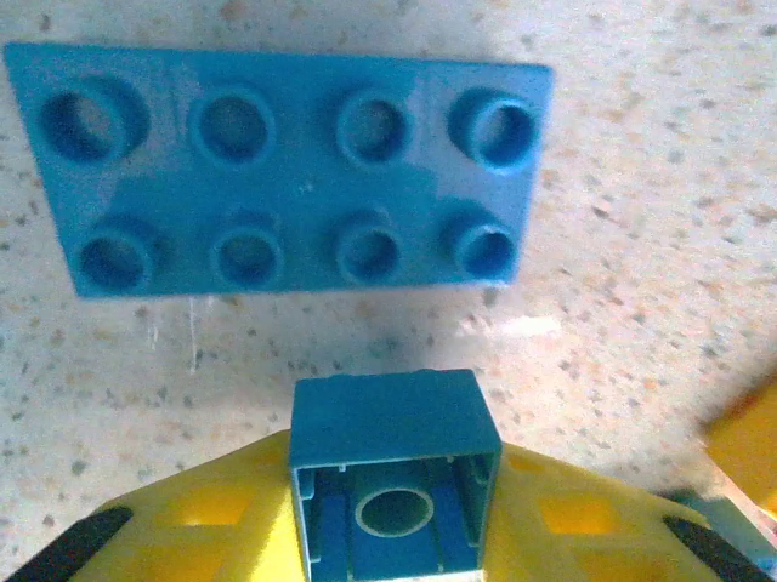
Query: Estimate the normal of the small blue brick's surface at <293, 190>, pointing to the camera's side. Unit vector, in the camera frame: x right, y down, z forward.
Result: (0.18, 0.41, -0.90)
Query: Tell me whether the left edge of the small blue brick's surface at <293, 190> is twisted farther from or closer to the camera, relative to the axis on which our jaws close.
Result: closer to the camera
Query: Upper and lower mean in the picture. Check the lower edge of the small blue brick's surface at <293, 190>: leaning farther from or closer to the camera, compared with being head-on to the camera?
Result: farther from the camera
